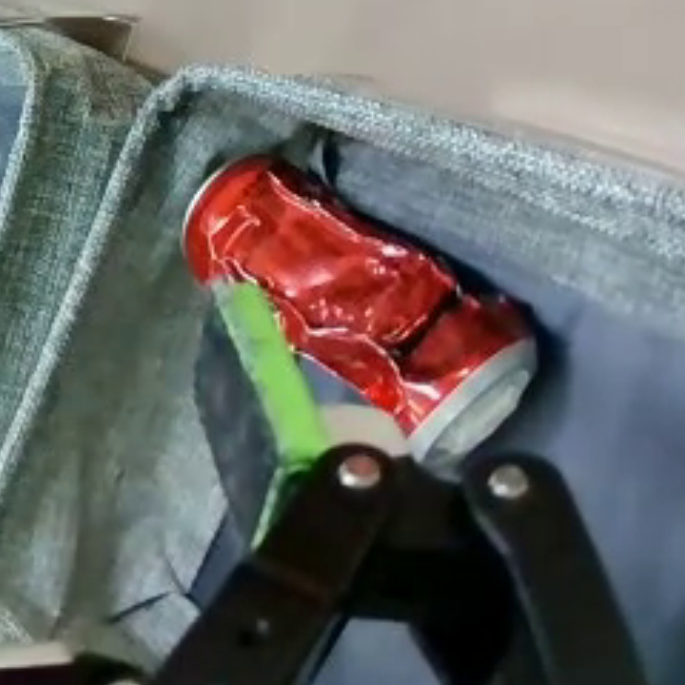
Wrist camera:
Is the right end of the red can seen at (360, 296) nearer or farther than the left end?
Nearer
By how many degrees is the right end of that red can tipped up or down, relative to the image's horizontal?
38° down
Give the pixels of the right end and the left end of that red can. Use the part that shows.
(508, 415) and (209, 178)
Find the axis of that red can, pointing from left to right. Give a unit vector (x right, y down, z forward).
[0.66, 0.55, -0.51]
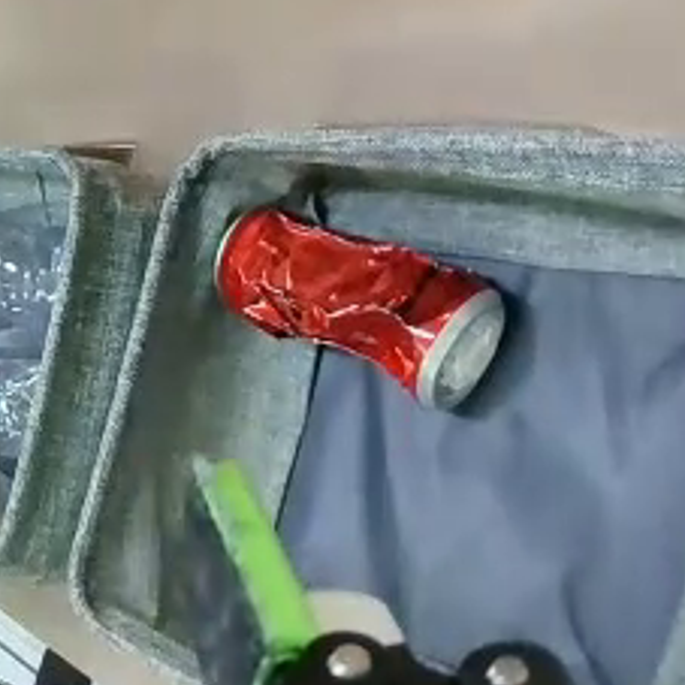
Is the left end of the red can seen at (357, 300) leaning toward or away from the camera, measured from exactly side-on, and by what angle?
34° away from the camera
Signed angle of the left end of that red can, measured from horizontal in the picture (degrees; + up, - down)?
20
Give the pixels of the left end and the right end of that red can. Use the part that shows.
(219, 250) and (496, 351)
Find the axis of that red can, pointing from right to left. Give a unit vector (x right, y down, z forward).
[-0.78, -0.31, 0.55]
